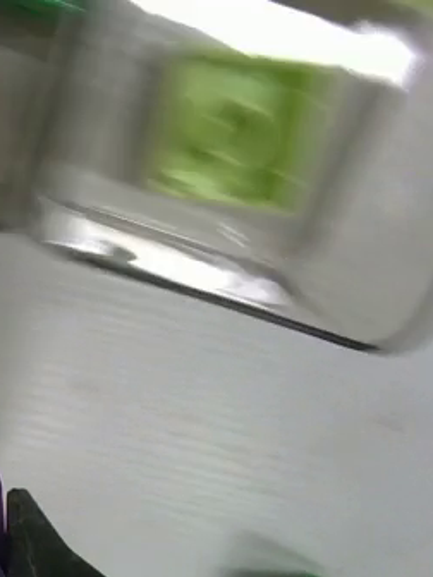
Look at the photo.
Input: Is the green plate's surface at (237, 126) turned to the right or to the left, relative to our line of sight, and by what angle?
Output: right by 10°
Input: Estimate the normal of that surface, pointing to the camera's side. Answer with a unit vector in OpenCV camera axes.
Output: (0.16, 0.22, -0.96)
